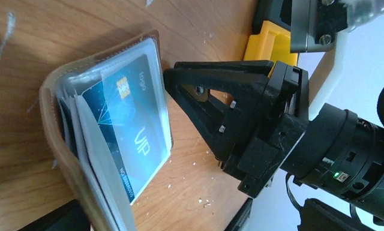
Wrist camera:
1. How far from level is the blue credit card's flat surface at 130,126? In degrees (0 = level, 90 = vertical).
4°
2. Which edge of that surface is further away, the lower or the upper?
lower
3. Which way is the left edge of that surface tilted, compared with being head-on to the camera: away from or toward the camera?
toward
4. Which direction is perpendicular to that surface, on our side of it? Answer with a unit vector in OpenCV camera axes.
x=0.93, y=0.13, z=-0.36
